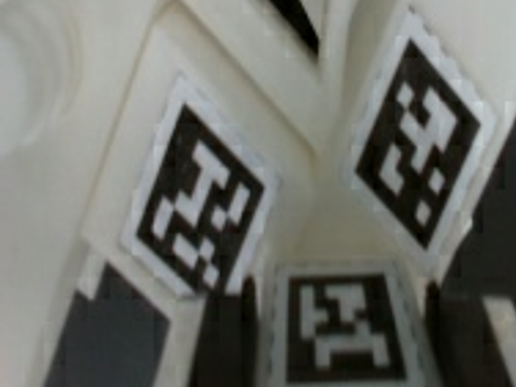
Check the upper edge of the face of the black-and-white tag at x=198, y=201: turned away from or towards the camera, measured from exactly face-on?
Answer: towards the camera
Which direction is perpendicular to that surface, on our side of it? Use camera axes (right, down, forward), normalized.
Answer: [-0.08, 0.36, -0.93]
